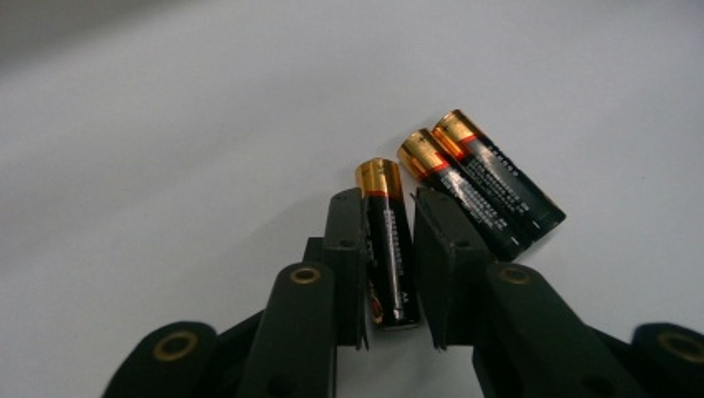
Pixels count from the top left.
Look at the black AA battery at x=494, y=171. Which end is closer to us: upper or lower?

lower

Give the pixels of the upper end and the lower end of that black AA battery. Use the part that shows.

x=442, y=118 and x=551, y=229

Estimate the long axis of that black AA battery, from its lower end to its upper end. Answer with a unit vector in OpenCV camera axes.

x=-0.58, y=-0.75, z=0.33

